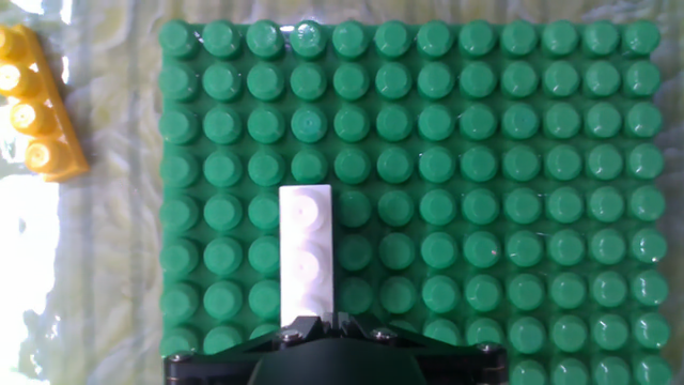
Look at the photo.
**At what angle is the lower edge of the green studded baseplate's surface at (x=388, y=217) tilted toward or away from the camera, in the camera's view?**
0 degrees.

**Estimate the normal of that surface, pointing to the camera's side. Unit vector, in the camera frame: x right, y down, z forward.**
(0.02, -0.05, -1.00)

